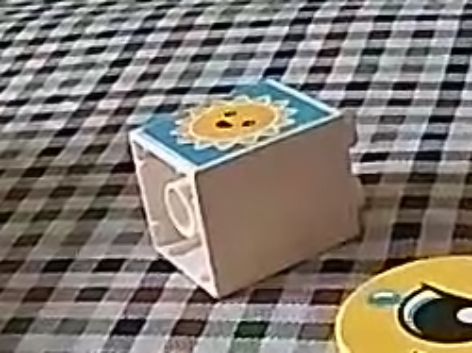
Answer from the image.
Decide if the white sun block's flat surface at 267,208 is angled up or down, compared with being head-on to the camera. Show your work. Normal (right, down, forward): [0.47, 0.30, -0.83]
Result: down
